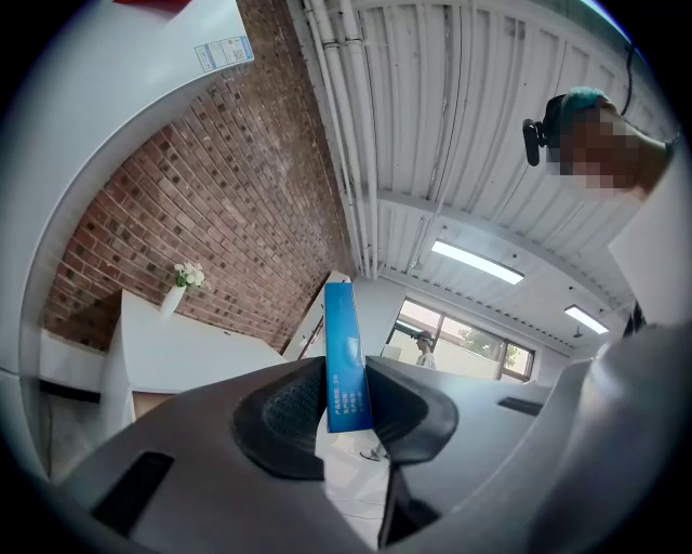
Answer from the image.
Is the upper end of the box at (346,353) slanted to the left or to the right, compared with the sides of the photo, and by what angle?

4 degrees left

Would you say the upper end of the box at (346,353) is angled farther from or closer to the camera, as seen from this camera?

Farther

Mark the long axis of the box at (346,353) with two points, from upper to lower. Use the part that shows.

(340,282) and (351,431)

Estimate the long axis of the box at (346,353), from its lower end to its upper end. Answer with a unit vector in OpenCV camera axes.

x=-0.08, y=-0.80, z=0.59

